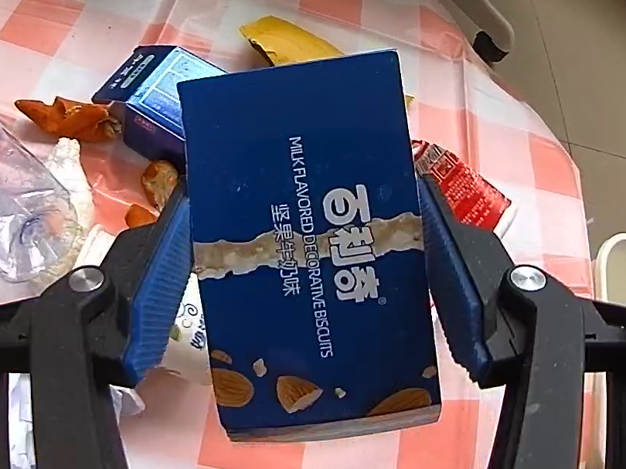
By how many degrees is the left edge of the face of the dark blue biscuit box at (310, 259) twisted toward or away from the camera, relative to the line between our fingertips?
Away from the camera by 3 degrees
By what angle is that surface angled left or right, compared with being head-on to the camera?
Left by 1 degree
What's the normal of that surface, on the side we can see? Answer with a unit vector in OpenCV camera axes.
(-0.02, -0.02, -1.00)
